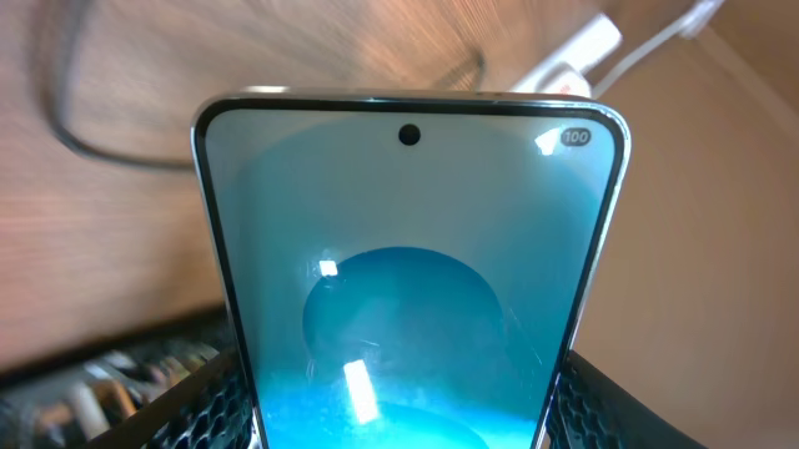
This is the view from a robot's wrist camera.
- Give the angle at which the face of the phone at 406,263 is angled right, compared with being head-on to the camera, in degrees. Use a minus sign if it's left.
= 0
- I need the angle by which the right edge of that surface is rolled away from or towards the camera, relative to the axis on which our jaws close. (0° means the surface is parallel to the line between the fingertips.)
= 1° towards
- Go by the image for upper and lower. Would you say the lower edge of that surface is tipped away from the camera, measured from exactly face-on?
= yes
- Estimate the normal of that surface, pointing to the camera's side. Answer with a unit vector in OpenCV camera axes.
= x=-0.02, y=0.42, z=-0.91
